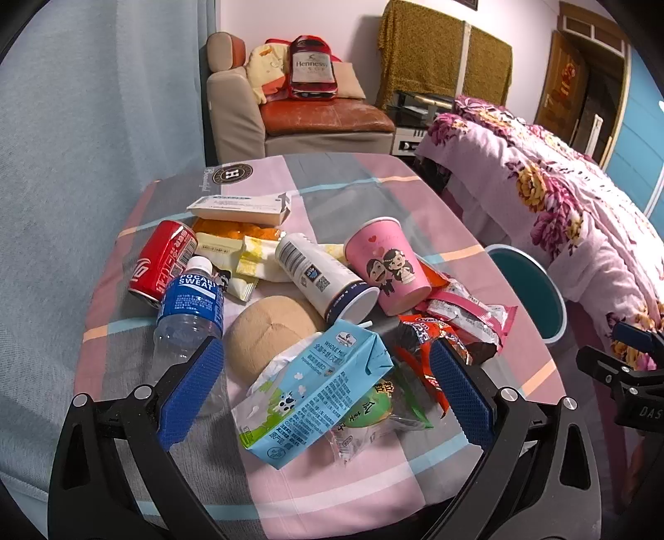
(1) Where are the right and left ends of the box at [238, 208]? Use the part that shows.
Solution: [290, 213] and [187, 205]
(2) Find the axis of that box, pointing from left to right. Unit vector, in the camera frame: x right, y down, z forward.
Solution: [0.98, 0.10, 0.15]
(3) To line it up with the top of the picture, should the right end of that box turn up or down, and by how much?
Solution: turn it 4° up
